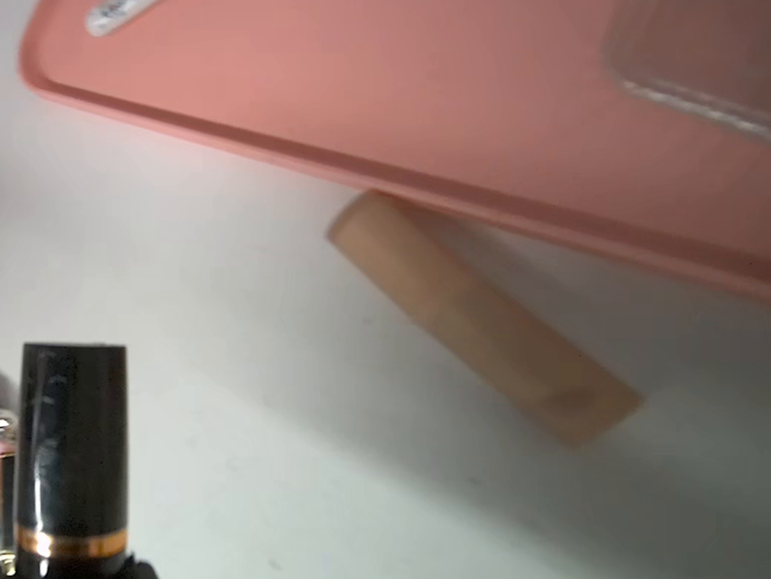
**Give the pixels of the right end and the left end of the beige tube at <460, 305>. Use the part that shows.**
<608, 429> and <345, 208>

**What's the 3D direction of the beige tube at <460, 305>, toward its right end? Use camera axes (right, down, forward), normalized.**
(0.69, 0.69, -0.21)

